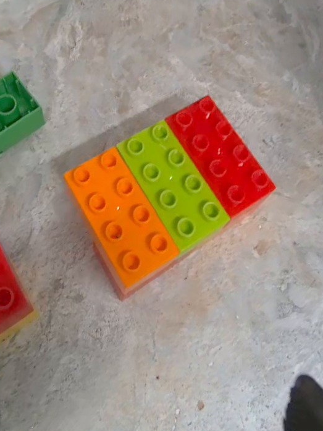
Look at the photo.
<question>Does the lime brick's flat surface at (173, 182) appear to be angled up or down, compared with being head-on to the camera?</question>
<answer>up</answer>
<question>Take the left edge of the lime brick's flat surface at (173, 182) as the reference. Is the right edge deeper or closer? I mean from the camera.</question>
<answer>deeper</answer>
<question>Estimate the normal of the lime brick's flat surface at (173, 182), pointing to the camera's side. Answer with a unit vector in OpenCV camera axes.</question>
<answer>x=0.11, y=-0.30, z=-0.95</answer>
